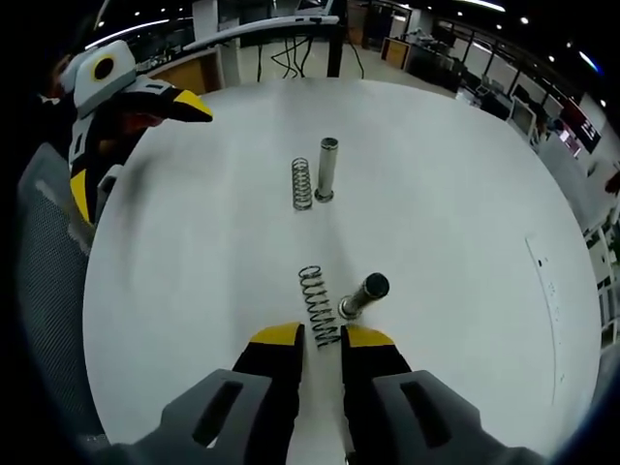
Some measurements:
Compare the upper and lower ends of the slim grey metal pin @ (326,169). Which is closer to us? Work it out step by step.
Ends: lower (322,202); upper (330,137)
Axis, upper to lower (right, down, forward): (-0.02, 0.47, 0.88)
Result: Upper
